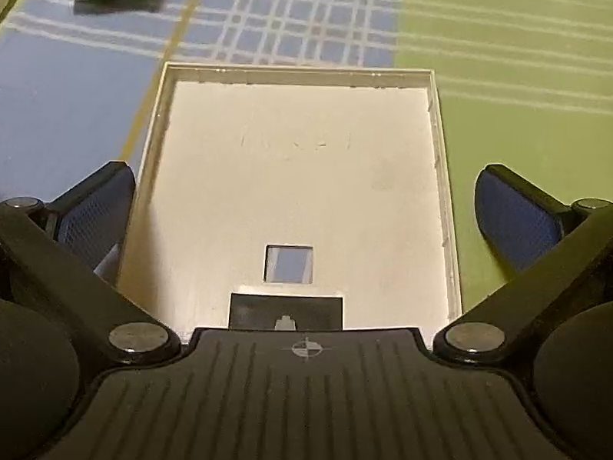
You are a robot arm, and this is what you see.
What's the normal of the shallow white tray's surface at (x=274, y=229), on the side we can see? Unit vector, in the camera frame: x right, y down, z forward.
(0.01, -0.41, -0.91)
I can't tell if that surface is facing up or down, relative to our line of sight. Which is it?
up
